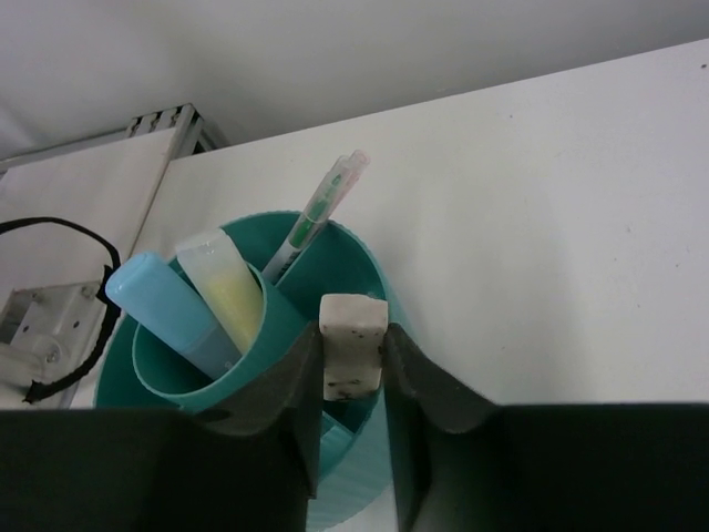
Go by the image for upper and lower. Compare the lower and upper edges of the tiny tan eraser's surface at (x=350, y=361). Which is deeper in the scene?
lower
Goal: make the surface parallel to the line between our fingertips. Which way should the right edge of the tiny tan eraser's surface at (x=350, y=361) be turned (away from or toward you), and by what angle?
turn it 1 deg toward me
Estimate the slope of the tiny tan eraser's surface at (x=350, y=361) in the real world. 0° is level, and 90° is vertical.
71 deg
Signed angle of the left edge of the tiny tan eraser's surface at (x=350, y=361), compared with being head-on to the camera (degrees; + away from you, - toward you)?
0
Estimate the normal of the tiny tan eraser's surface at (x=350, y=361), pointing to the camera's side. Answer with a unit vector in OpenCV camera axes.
(0.01, 0.60, -0.80)
